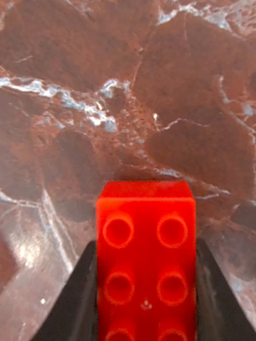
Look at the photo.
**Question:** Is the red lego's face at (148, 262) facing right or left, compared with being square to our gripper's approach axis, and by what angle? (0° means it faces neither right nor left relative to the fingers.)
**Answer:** 1° left

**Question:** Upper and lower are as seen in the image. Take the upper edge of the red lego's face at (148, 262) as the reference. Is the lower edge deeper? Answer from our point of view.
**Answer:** yes

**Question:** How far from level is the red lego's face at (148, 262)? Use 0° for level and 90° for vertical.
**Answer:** 3°

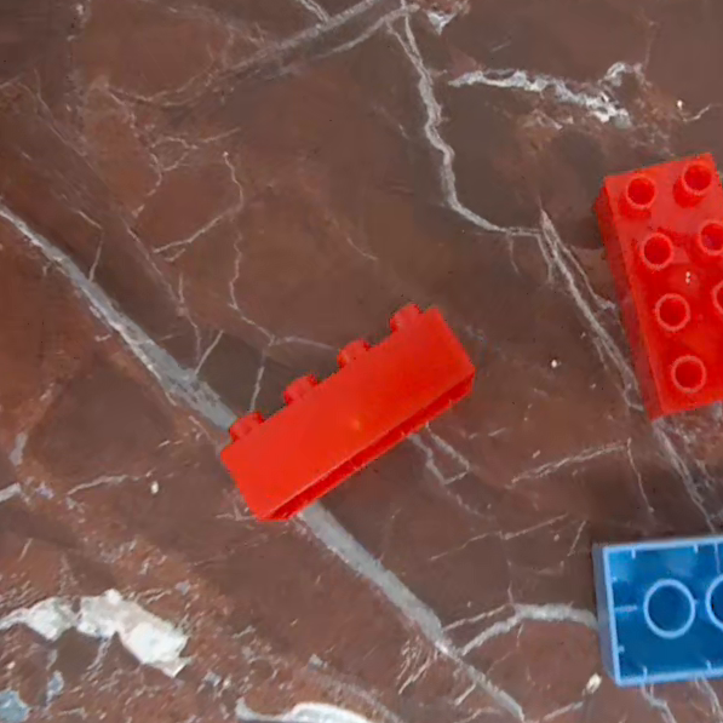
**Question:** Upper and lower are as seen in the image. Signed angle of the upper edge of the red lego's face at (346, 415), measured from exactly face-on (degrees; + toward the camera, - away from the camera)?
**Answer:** -6

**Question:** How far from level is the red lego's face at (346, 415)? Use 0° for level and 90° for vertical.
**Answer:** 0°

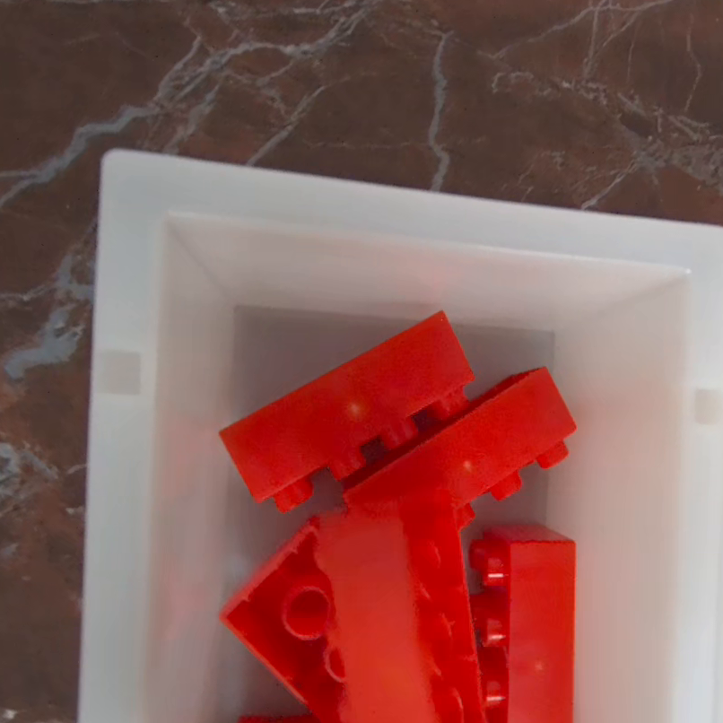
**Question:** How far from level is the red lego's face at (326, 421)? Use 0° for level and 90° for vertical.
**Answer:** 2°

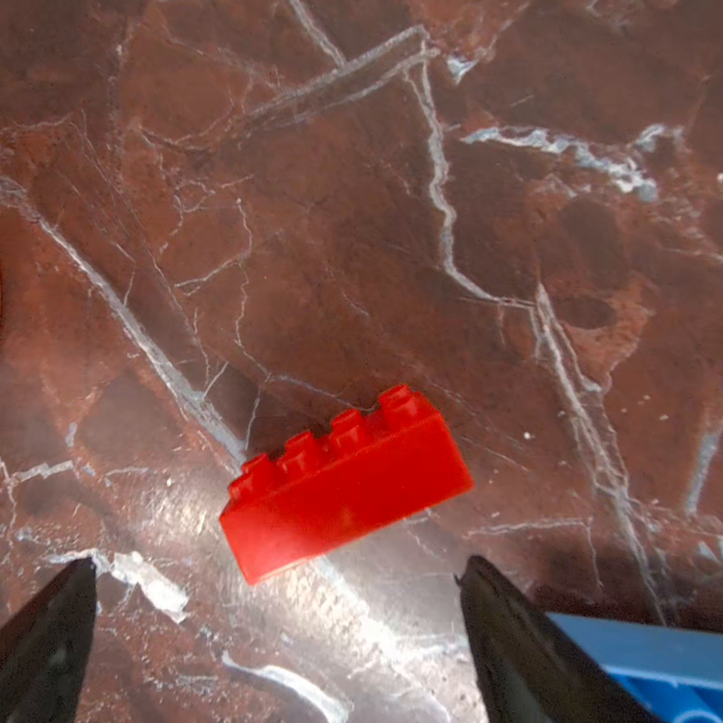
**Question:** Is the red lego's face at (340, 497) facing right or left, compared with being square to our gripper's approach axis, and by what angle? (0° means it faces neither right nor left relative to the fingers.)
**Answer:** 10° left

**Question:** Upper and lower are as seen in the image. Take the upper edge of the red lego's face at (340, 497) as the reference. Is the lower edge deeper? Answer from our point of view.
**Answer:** yes

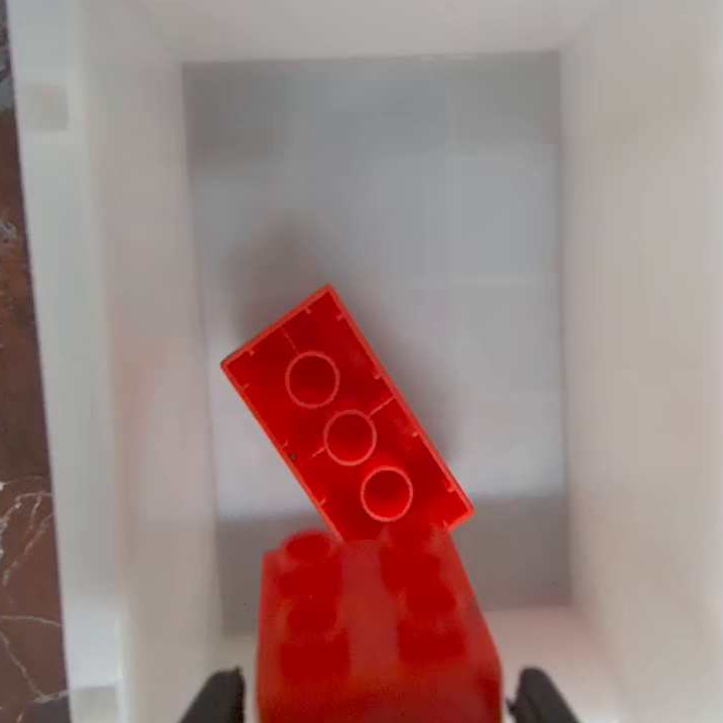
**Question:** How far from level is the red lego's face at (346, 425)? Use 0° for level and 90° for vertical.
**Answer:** 2°

